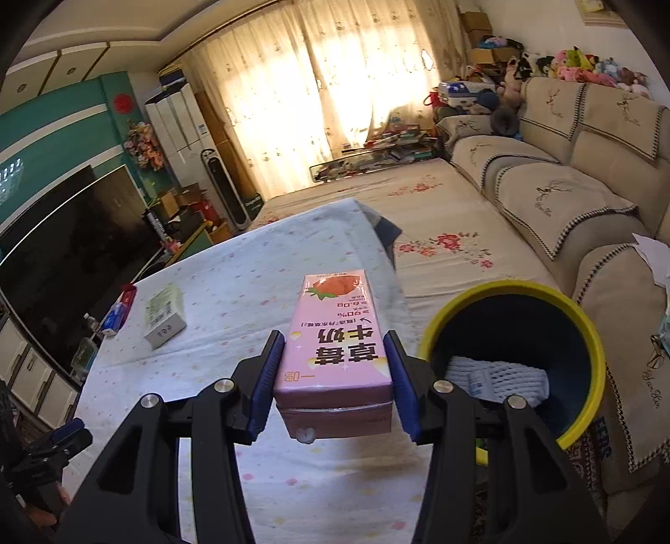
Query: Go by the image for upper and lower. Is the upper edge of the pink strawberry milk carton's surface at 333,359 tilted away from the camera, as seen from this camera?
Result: yes
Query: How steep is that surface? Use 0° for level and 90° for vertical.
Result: 21 deg
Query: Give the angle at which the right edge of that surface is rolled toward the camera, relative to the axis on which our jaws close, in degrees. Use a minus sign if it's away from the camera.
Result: 4
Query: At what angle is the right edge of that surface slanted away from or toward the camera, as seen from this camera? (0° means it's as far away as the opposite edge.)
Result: toward the camera by 6 deg
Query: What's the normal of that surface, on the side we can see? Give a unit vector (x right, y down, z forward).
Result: (-0.06, -0.93, -0.37)
